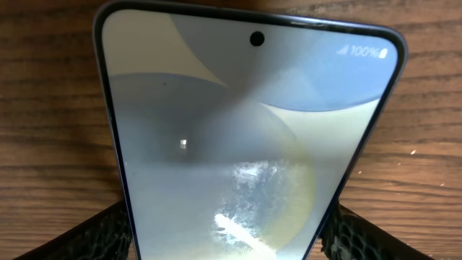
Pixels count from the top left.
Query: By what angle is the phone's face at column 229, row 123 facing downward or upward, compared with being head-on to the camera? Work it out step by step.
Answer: Normal (right, down, forward): (0.02, 0.49, -0.87)
Result: downward by 28 degrees
